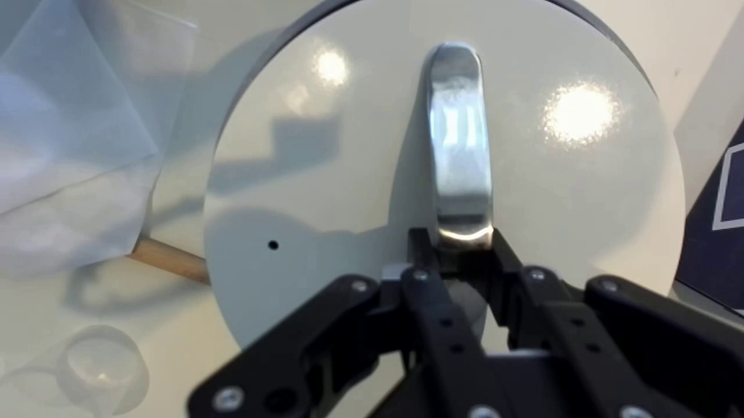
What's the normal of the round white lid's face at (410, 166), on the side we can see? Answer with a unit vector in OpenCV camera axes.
(0.02, 0.22, -0.98)
